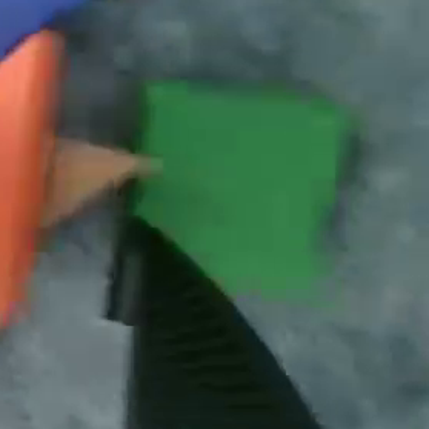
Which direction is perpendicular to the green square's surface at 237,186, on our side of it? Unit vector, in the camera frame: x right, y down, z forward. x=0.34, y=0.40, z=-0.85
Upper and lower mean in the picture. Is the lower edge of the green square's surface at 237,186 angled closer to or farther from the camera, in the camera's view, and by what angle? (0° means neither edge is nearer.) Farther from the camera by 23 deg
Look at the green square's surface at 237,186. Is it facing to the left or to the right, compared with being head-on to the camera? To the right
